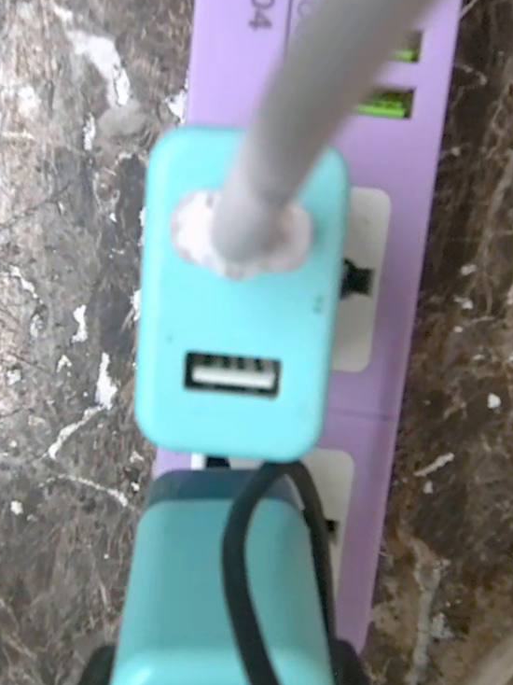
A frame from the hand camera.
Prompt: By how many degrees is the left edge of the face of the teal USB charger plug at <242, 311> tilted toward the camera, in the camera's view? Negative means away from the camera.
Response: -1

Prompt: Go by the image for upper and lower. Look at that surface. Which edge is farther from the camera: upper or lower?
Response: the lower edge

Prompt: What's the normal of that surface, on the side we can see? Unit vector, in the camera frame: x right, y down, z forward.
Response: x=0.00, y=0.24, z=-0.97

